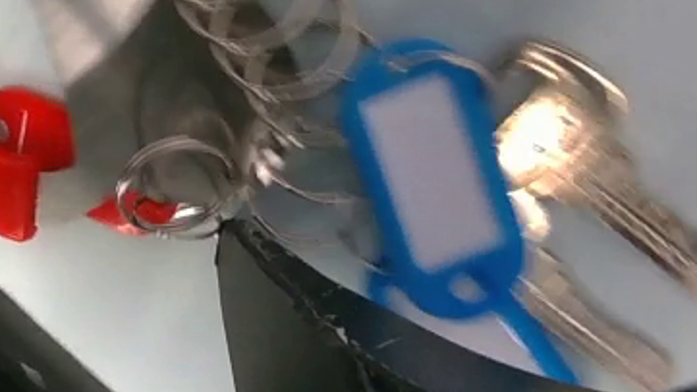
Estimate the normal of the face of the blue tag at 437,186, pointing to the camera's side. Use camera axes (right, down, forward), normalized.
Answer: [0.02, 0.26, -0.96]
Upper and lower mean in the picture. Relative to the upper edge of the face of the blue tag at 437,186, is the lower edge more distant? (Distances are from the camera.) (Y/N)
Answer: Y
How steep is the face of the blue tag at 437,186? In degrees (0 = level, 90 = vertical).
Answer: 10°
